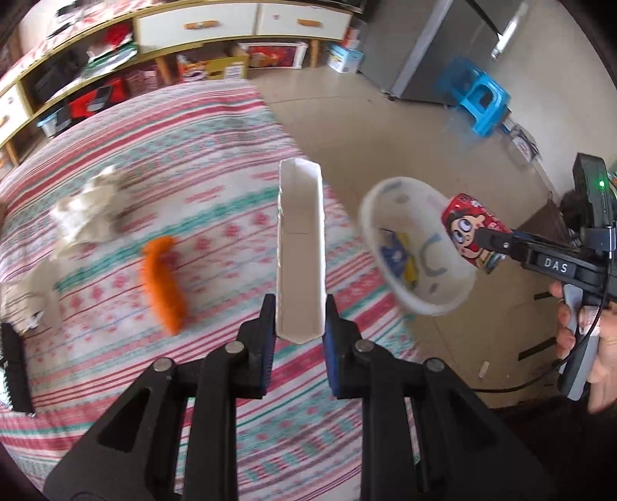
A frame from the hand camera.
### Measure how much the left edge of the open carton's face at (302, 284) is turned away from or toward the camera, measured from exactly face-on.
Toward by 6 deg.

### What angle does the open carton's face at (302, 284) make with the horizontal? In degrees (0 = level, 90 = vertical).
14 deg.

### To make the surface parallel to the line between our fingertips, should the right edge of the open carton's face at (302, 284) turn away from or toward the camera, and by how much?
Turn it toward the camera by 4 deg.

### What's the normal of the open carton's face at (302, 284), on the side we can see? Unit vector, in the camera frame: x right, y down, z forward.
x=0.12, y=-0.18, z=-0.98

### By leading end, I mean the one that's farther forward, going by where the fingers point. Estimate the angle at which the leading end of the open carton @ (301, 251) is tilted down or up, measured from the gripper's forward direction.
Up by 64 deg.

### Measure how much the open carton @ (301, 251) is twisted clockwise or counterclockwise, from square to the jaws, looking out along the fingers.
Clockwise by 1 deg.

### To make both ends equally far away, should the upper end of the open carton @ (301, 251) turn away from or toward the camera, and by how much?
Turn it toward the camera by 10 deg.

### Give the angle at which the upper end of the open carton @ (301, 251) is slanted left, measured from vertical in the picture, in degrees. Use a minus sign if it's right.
-1

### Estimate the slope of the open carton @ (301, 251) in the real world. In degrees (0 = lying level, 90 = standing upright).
14 deg.

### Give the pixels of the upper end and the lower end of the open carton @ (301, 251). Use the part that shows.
(302, 157) and (299, 344)

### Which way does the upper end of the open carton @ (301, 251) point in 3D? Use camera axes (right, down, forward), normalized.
x=0.01, y=-0.99, z=0.15

